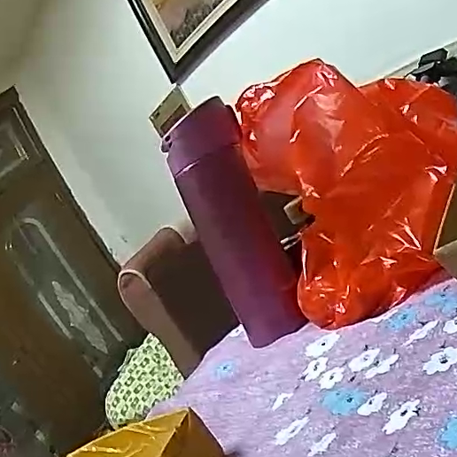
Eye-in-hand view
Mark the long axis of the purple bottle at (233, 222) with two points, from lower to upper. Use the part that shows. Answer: (284, 337) and (190, 107)
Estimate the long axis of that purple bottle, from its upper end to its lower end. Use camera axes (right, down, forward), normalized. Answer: [0.43, 0.90, -0.02]
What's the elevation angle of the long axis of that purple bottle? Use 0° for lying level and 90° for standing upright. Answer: 78 degrees.
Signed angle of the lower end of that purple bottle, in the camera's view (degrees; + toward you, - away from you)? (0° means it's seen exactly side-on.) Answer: 1
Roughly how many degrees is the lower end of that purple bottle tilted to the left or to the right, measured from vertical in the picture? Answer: 22 degrees right.
